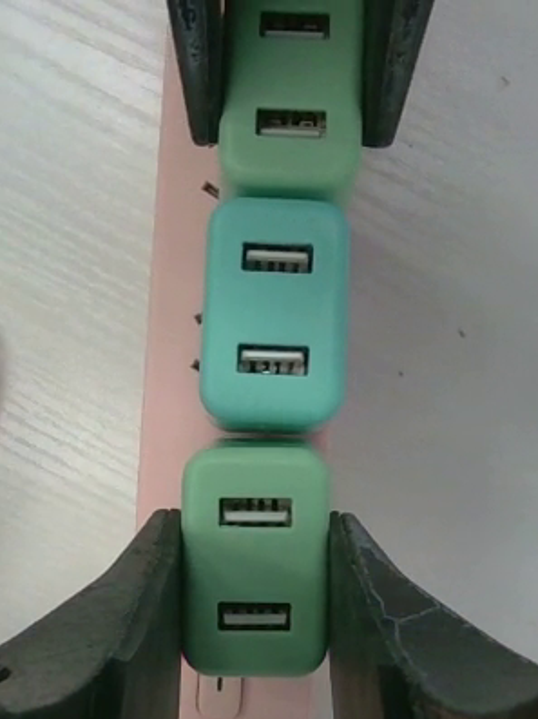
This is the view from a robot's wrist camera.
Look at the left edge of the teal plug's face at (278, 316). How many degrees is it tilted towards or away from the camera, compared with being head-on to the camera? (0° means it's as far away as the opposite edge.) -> towards by 6°
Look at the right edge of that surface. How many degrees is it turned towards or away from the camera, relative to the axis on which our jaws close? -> away by 5°
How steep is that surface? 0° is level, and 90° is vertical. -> 7°
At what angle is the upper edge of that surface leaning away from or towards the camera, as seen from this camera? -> away by 11°
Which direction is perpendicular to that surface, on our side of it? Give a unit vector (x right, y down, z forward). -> (0.09, -0.13, -0.99)
